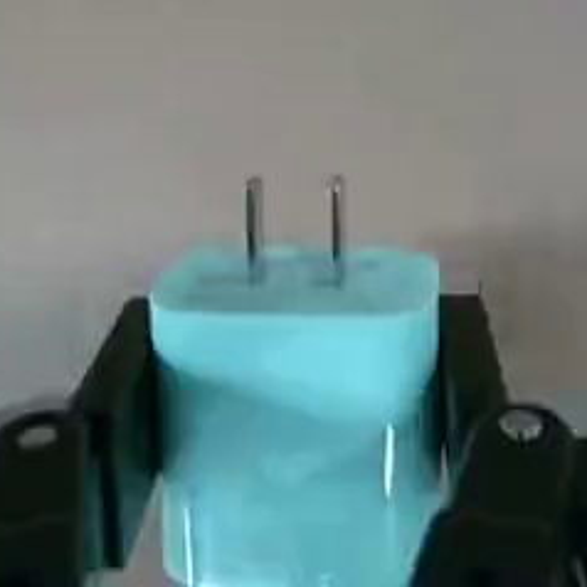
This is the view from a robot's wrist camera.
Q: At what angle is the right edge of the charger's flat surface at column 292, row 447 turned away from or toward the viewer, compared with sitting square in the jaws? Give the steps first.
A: Normal (right, down, forward): x=-0.14, y=0.41, z=-0.90
Line between the fingertips: x=1.00, y=0.00, z=-0.08
Result: 4 deg toward
